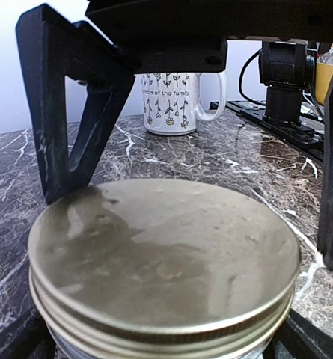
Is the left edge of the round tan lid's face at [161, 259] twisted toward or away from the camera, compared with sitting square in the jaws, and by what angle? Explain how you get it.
Normal (right, down, forward): x=0.04, y=-0.89, z=-0.45
Line between the fingertips: x=1.00, y=-0.02, z=0.04
Result: 2° toward
